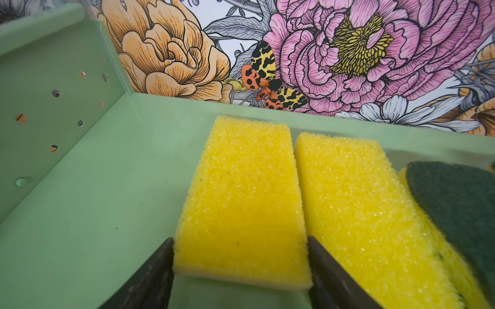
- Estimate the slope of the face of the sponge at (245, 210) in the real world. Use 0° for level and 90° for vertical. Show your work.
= Normal (right, down, forward): [0.12, -0.68, -0.72]
Up: [0.07, -0.64, -0.76]
Result: 4 deg
